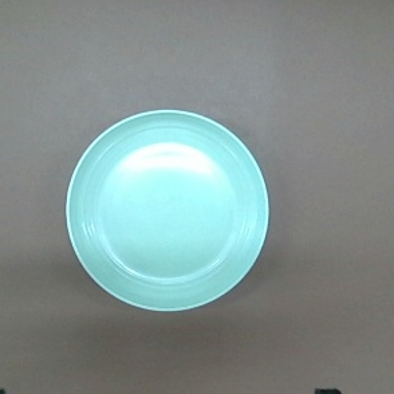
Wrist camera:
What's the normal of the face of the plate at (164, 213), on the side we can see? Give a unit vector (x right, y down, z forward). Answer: [0.07, 0.05, -1.00]
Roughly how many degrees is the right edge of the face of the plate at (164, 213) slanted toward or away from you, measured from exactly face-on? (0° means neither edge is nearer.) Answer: 0°
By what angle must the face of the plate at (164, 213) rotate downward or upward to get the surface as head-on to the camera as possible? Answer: turn it 5° up
